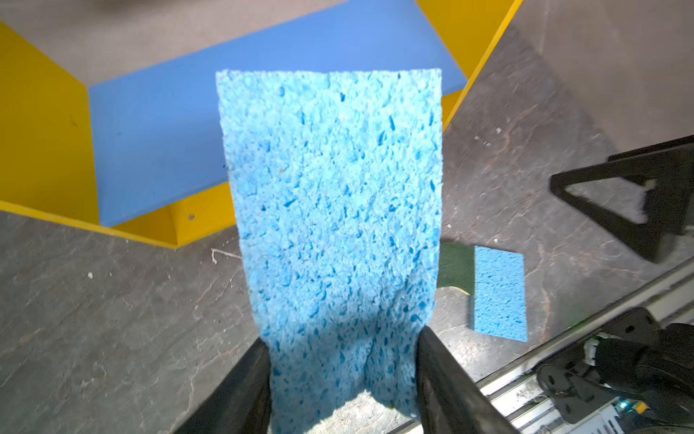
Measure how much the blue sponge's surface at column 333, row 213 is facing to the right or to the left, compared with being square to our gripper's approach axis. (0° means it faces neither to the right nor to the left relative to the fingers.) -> 8 degrees to the right.
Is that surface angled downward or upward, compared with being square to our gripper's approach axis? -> Upward.
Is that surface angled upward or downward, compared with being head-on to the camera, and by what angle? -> 13 degrees downward.
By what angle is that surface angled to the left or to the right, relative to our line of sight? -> 5 degrees to the right.
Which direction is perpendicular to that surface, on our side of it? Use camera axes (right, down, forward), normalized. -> x=0.14, y=0.24, z=-0.96
